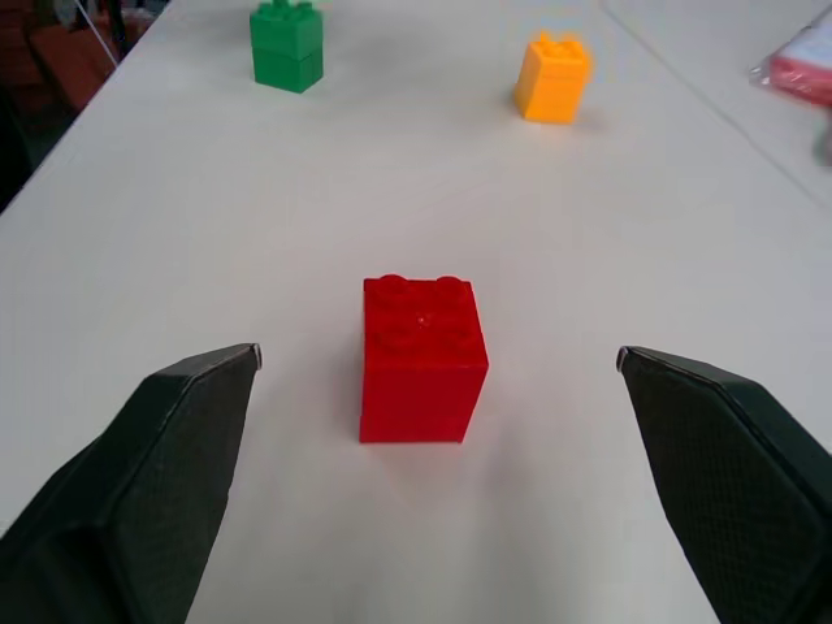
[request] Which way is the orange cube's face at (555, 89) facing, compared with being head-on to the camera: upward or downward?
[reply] Down
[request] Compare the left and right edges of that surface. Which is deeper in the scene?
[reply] Right
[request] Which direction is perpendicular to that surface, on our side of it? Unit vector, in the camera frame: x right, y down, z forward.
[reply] (0.12, 0.73, -0.68)
